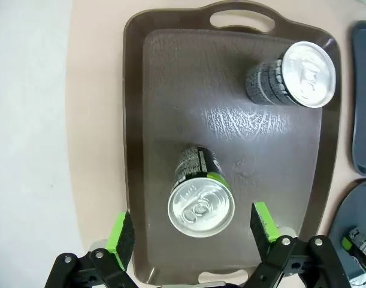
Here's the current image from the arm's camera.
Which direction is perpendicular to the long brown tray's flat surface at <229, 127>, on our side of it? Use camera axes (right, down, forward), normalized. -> (0.00, 0.20, -0.98)
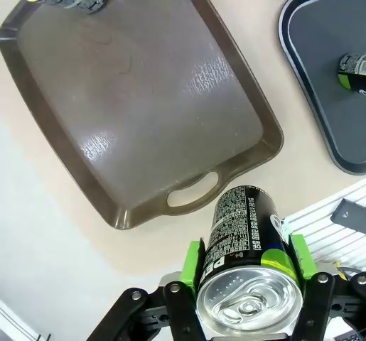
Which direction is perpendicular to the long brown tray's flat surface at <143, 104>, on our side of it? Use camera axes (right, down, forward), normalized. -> (-0.16, 0.41, -0.90)
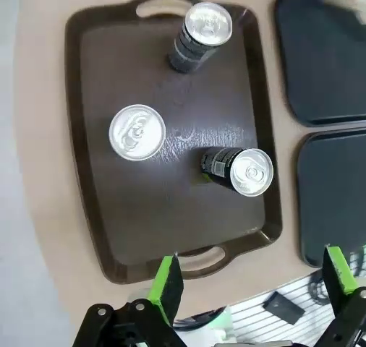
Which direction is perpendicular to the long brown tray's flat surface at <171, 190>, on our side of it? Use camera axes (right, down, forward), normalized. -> (0.21, 0.11, -0.97)
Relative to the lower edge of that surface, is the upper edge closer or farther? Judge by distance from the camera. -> Closer.
